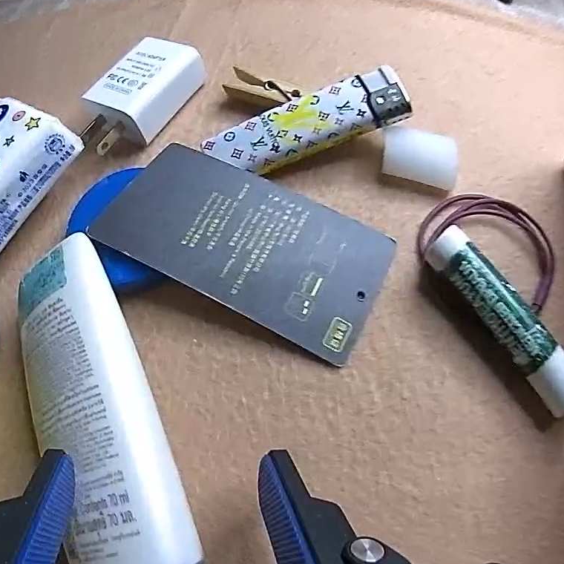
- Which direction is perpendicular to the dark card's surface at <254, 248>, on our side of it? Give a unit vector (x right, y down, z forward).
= x=0.10, y=-0.33, z=-0.94
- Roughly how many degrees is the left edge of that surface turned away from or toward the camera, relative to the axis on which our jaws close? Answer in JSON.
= {"direction": "away", "degrees": 9}
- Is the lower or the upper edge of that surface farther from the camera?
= upper
